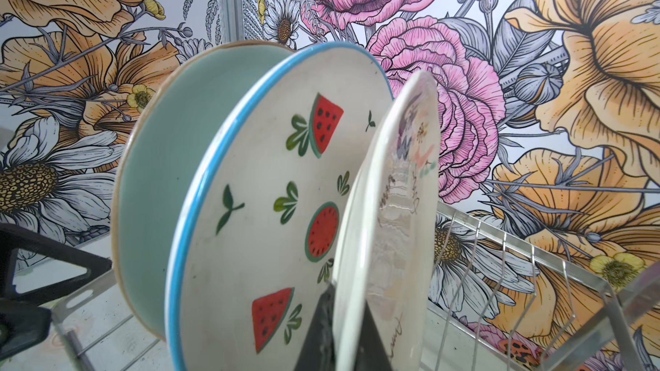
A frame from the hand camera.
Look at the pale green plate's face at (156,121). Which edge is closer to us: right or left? Left.
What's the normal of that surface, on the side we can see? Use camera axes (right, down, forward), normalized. x=0.75, y=0.16, z=-0.65
